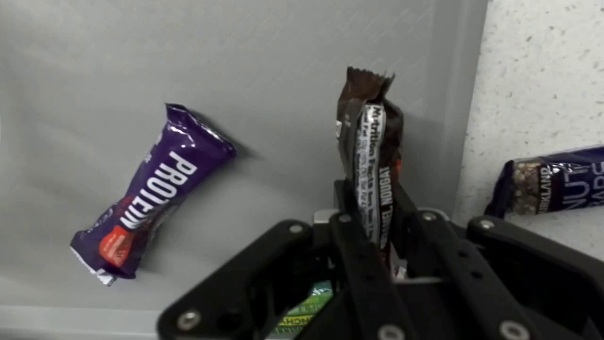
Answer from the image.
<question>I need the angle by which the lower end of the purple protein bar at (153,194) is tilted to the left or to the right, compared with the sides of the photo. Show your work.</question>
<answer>Ends: lower (89,275); upper (208,124)
Result: left by 38 degrees</answer>
